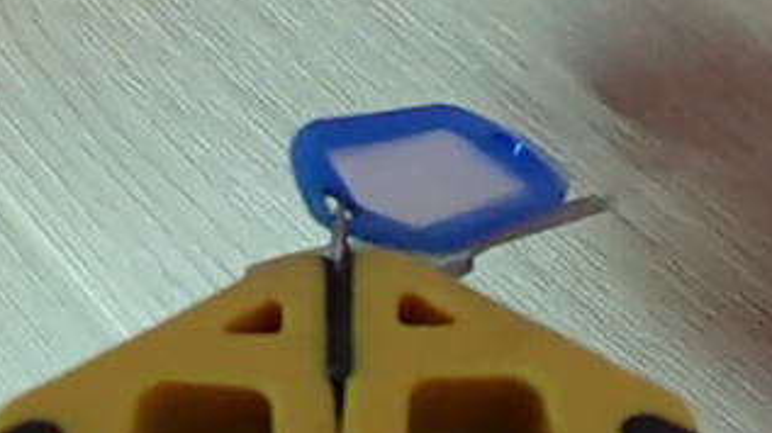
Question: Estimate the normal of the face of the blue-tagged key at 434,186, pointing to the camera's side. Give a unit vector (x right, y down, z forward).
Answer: [0.50, -0.68, -0.54]

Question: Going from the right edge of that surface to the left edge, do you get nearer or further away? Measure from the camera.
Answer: Nearer

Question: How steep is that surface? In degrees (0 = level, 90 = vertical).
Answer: 75 degrees

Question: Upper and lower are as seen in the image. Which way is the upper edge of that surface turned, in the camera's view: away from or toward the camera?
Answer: Away from the camera

